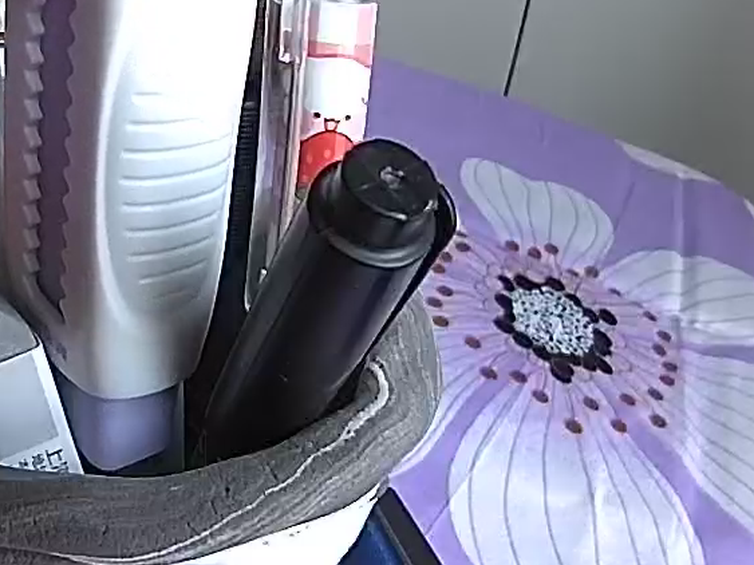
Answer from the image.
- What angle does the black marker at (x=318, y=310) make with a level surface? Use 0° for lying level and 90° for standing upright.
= 74°
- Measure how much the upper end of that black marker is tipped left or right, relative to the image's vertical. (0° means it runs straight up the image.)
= 32° right
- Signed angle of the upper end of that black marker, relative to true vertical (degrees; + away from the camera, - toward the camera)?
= -9
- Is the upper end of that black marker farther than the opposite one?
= nope
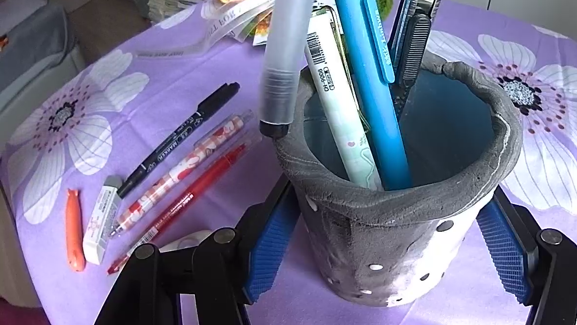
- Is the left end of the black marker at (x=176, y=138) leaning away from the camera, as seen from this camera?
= nope
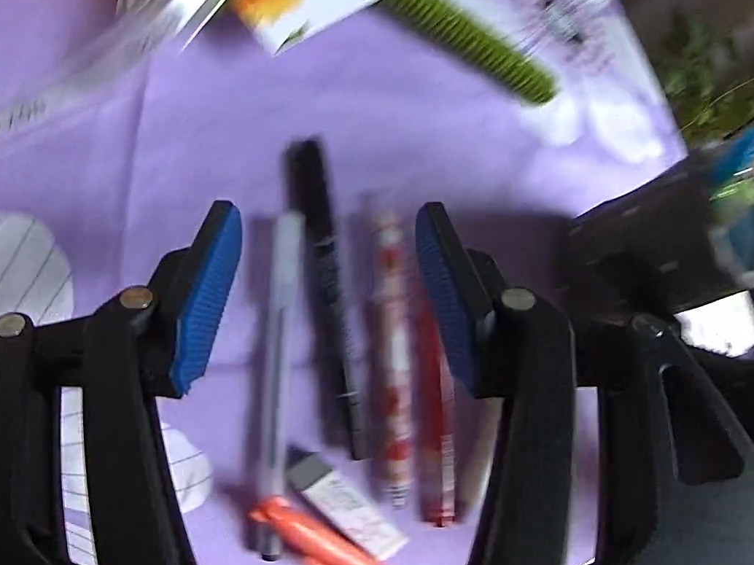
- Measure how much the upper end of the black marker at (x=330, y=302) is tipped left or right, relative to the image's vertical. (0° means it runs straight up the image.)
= 10° left
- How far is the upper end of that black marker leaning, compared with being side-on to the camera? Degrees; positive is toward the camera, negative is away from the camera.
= -5
